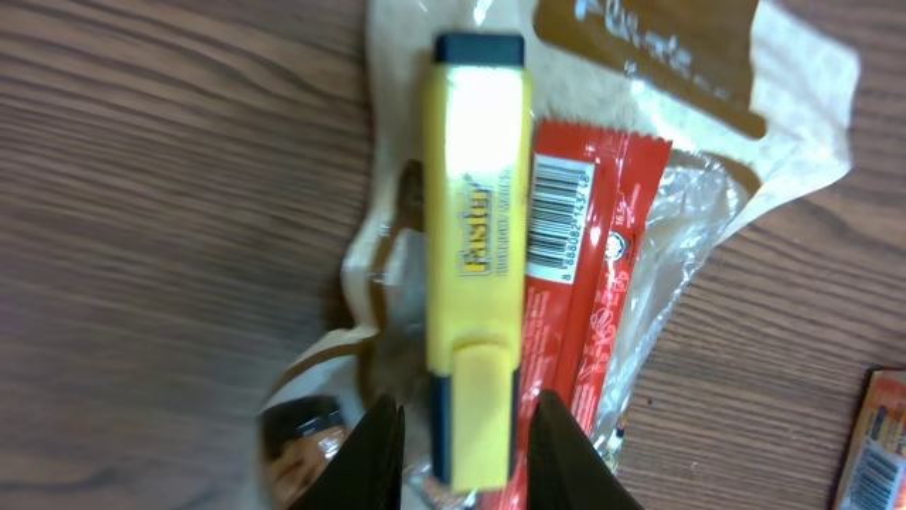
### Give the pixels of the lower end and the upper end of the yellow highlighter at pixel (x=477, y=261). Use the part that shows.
(x=467, y=491) and (x=486, y=33)

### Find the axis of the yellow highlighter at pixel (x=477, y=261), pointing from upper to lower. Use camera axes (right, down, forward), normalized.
[-0.03, 0.98, 0.19]

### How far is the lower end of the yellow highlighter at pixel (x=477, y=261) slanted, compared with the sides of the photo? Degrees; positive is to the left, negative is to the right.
2

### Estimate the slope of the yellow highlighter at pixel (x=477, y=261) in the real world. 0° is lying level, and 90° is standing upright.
2 degrees

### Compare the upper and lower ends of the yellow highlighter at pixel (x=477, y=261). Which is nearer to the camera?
upper

